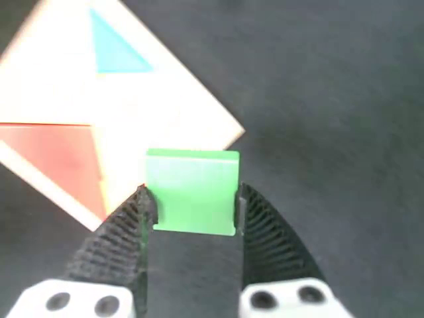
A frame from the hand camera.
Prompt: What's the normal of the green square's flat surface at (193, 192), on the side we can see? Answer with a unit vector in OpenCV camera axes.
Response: x=-0.13, y=0.27, z=-0.95

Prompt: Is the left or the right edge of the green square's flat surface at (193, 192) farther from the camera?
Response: left

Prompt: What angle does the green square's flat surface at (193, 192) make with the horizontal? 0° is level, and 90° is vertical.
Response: 11 degrees

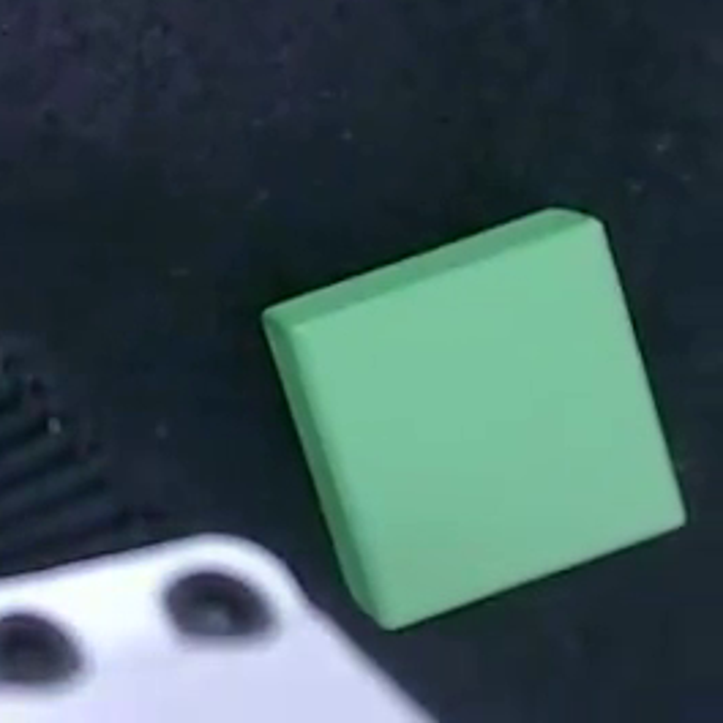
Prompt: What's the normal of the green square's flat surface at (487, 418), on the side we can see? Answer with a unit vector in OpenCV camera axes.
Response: x=0.41, y=0.24, z=-0.88

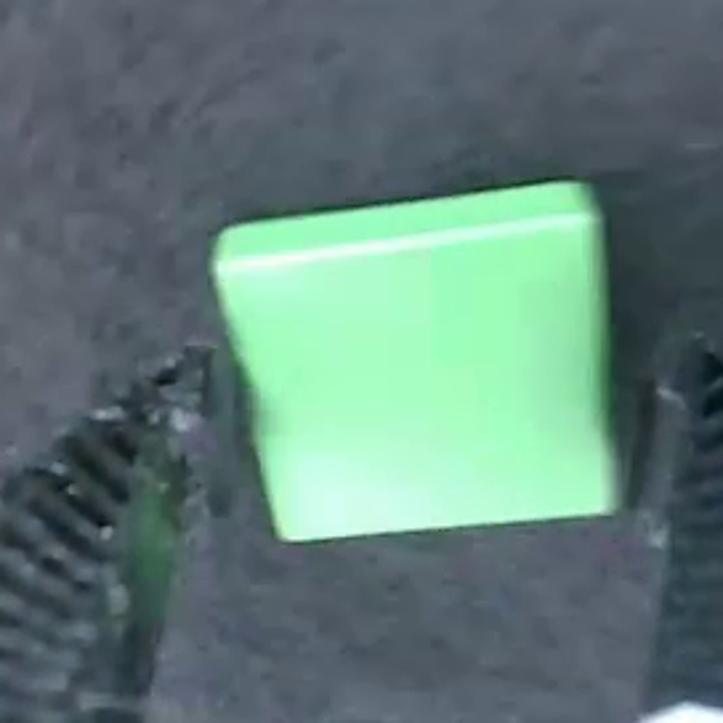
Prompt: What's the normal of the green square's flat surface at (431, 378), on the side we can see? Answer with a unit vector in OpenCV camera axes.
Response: x=0.02, y=0.54, z=-0.84

